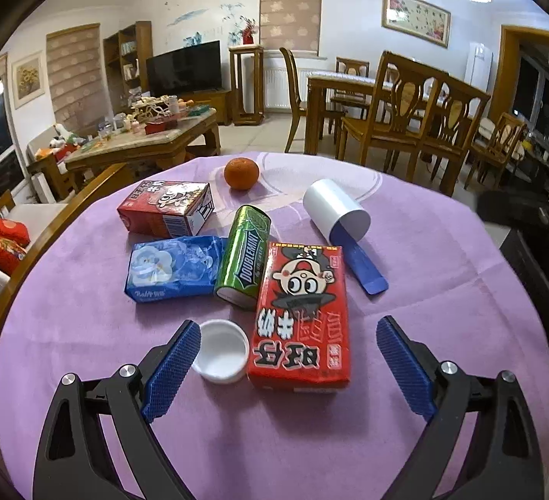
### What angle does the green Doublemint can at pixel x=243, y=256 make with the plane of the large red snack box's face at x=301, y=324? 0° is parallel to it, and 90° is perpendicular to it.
2°

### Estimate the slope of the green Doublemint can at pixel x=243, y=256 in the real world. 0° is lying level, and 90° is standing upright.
3°

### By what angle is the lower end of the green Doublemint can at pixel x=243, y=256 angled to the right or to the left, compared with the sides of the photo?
13° left

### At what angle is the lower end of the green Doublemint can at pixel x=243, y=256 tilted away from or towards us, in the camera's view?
38° towards

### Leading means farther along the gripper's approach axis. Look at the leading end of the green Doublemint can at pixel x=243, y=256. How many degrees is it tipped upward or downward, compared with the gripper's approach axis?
37° up

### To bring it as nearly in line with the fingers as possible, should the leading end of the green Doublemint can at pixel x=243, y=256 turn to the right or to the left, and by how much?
turn it 5° left

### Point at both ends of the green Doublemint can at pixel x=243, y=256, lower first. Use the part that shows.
x=232, y=306 and x=256, y=206

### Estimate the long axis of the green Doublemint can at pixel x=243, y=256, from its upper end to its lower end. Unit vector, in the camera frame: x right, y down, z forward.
x=-0.11, y=0.77, z=-0.63

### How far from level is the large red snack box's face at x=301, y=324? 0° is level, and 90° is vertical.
3°

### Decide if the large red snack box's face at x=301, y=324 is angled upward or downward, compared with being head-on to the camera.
up

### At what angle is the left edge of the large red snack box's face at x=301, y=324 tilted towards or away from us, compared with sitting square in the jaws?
1° towards

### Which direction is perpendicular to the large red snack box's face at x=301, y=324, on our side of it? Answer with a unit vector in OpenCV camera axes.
x=-0.01, y=-0.66, z=-0.75

